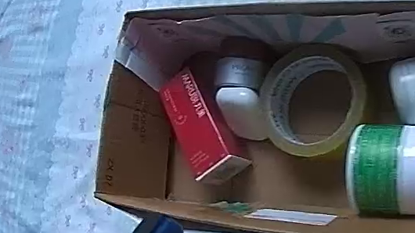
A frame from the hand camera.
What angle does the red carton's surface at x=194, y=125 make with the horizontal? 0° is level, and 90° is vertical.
3°.
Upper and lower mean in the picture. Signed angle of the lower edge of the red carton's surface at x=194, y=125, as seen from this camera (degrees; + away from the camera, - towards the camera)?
-14
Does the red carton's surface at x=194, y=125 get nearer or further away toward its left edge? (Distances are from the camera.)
Further away.
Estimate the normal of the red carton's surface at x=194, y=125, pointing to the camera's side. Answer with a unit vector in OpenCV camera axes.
[-0.55, -0.22, -0.81]
